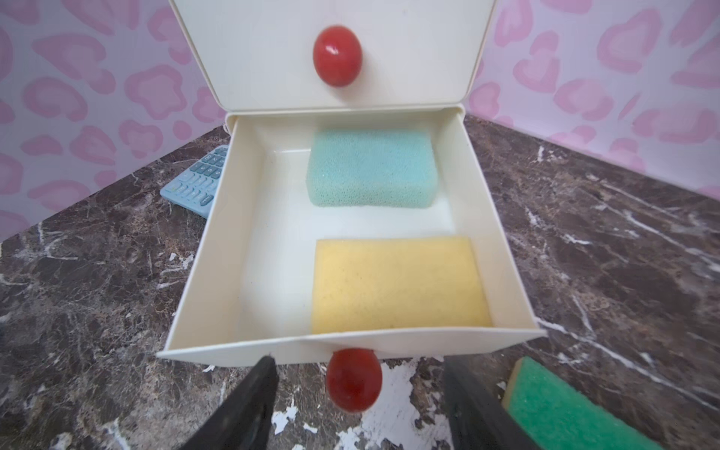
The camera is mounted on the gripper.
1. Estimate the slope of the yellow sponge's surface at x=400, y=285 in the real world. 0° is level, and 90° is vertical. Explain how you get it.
Normal (right, down, forward): (0.04, -0.53, -0.85)
Up: (-0.02, -0.63, -0.78)
Result: 8°
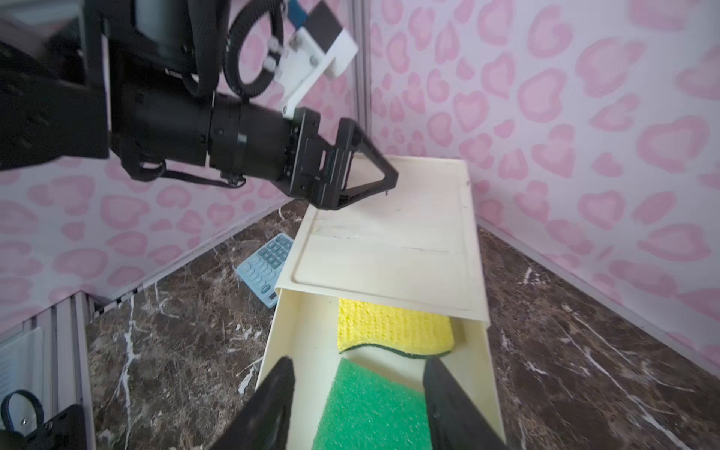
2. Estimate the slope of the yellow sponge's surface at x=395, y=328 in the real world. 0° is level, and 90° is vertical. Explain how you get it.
Normal (right, down, forward): (-0.07, -0.62, -0.78)
Up: (-0.05, -0.66, -0.75)
Result: 3°
